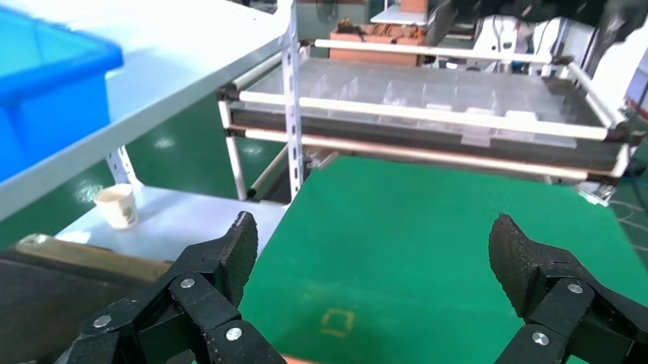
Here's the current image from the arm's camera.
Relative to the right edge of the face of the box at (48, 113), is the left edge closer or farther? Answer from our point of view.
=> Closer
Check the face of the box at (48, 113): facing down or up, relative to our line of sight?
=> Down
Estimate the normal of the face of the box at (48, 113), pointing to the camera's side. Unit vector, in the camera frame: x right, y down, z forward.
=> x=0.92, y=0.38, z=-0.07
